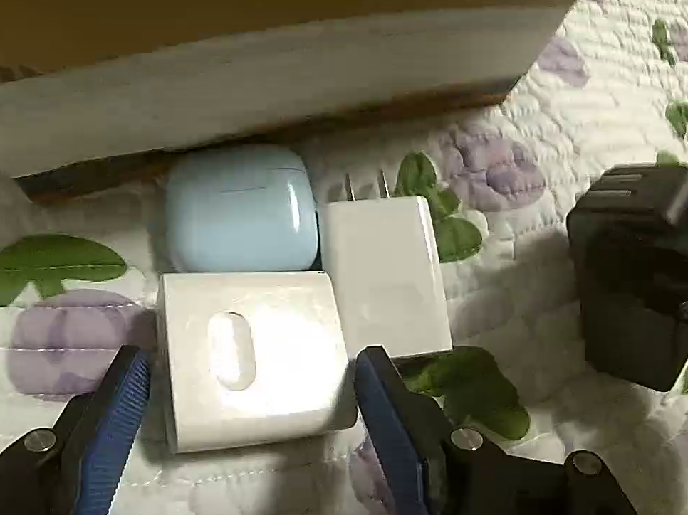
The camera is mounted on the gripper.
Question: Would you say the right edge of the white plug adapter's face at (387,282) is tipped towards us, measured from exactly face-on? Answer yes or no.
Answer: no

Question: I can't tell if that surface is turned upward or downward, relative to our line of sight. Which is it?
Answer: upward

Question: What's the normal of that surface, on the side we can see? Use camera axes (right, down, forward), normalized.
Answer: [0.17, -0.35, -0.92]

